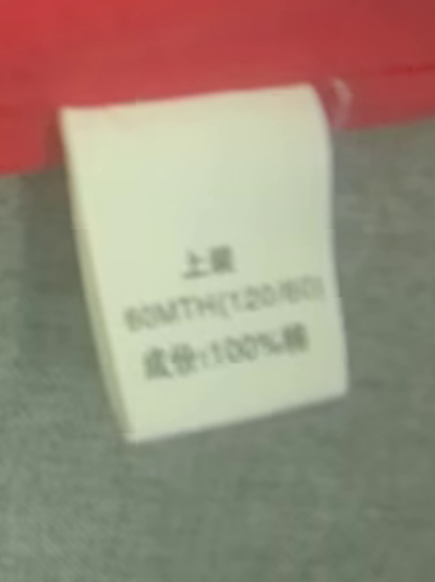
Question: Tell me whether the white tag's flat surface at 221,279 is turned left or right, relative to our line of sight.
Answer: right

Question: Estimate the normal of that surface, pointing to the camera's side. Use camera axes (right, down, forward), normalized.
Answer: [0.58, -0.01, -0.82]

